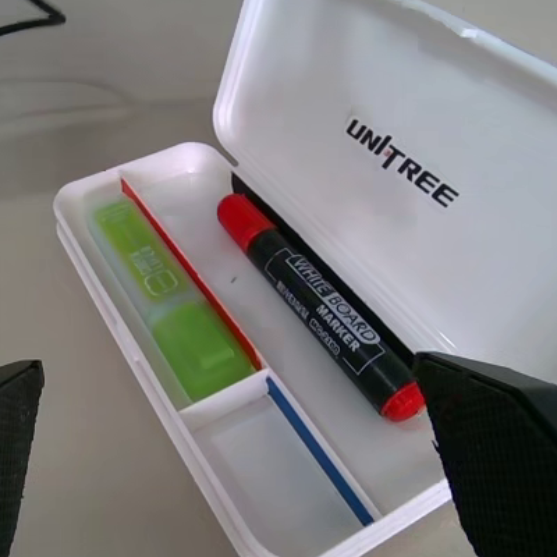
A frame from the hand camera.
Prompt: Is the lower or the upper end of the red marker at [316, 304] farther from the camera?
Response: upper

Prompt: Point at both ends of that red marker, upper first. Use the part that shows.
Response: [223, 199] and [414, 415]

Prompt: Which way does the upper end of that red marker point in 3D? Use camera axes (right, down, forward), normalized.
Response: (-0.54, -0.64, 0.55)

